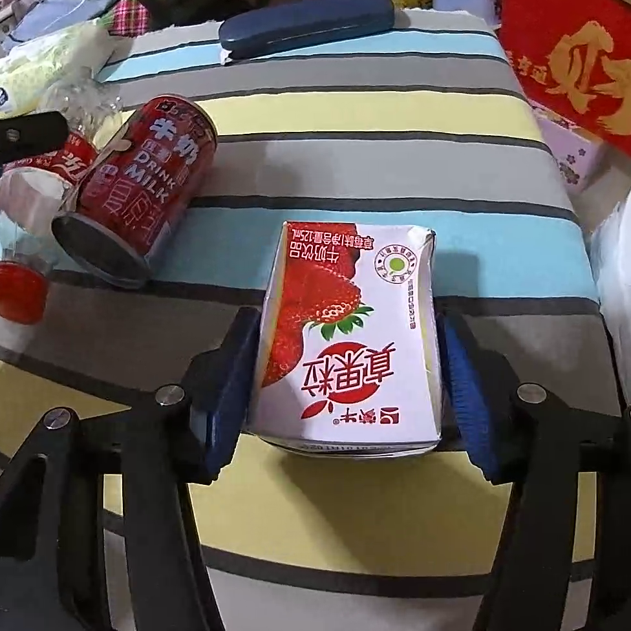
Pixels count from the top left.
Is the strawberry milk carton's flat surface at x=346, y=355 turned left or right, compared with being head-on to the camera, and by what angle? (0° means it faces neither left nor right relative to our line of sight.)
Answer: Left by 5°
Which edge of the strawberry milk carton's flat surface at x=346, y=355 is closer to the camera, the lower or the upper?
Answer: The lower edge
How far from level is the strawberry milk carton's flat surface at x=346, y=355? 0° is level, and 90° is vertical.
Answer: 2°
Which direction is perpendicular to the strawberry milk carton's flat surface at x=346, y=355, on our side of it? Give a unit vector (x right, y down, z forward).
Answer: (-0.14, -0.48, -0.86)
